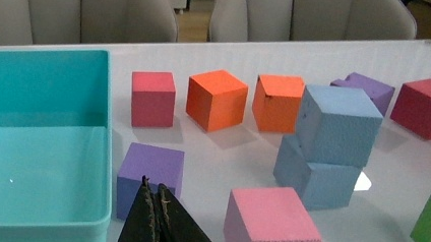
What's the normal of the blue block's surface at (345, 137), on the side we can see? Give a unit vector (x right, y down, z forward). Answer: (0.03, 0.54, -0.84)
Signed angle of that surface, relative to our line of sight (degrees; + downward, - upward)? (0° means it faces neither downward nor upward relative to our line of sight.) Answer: 36
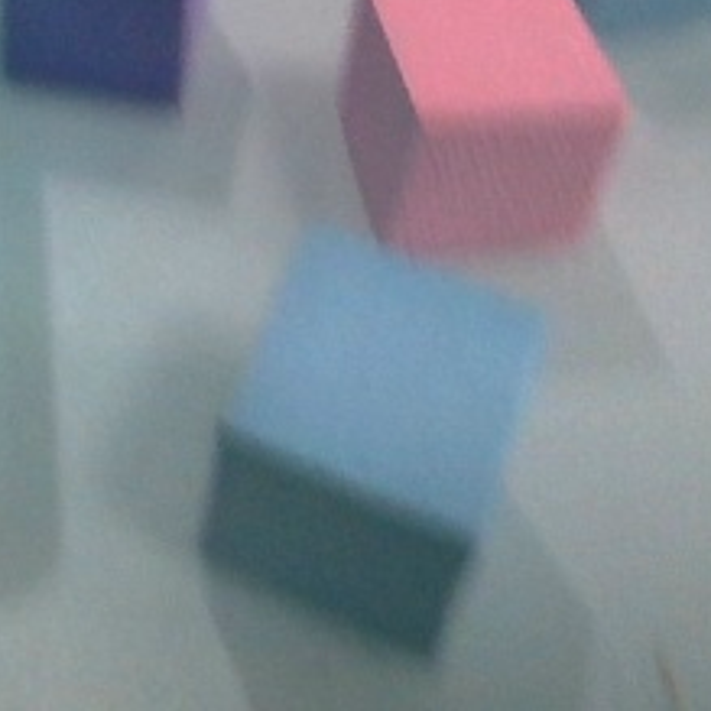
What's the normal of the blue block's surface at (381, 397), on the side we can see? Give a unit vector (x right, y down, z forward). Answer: (0.17, -0.54, -0.82)
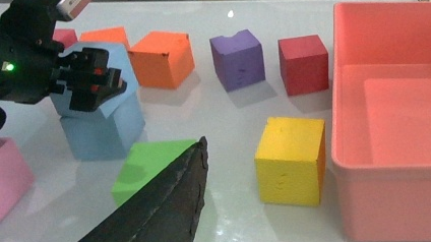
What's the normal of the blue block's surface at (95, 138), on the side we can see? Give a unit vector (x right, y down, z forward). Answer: (-0.07, 0.65, -0.76)
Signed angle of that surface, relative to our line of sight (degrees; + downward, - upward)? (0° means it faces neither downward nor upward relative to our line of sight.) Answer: 44
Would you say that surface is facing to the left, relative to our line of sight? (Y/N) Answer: Y
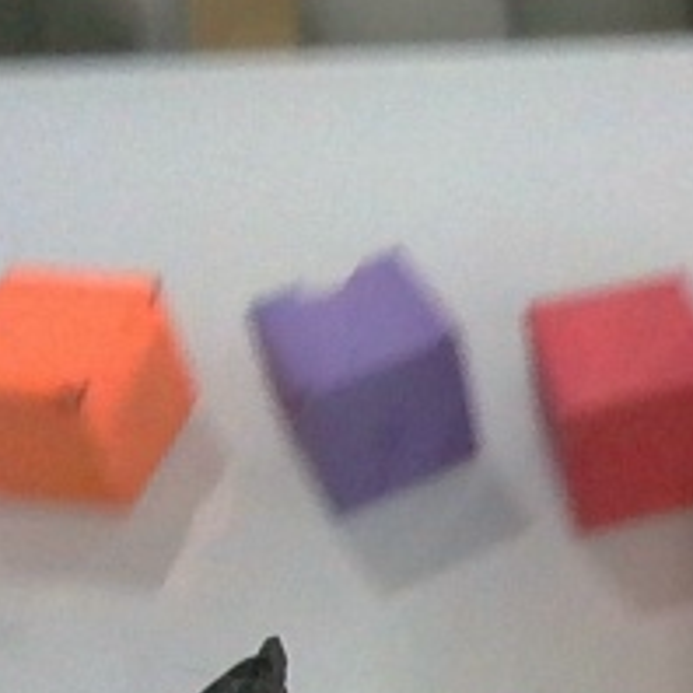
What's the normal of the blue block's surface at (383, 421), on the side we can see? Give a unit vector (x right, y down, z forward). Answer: (0.33, 0.57, -0.75)
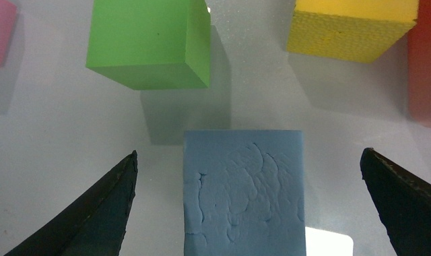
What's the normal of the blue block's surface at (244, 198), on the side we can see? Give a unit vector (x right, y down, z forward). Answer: (-0.12, -0.09, -0.99)
